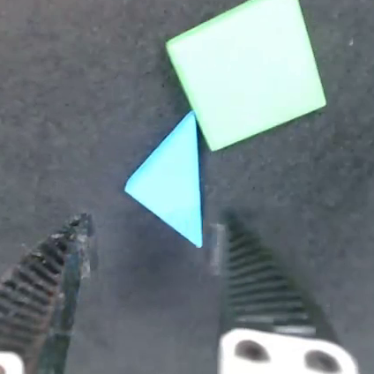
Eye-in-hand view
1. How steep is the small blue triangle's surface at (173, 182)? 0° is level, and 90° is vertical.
6 deg.
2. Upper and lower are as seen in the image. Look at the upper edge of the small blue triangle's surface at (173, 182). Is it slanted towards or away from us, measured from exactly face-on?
Towards.
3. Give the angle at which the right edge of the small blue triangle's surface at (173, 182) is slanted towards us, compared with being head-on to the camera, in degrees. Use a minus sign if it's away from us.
-4
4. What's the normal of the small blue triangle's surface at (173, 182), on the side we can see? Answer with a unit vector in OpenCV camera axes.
(0.10, 0.41, -0.91)
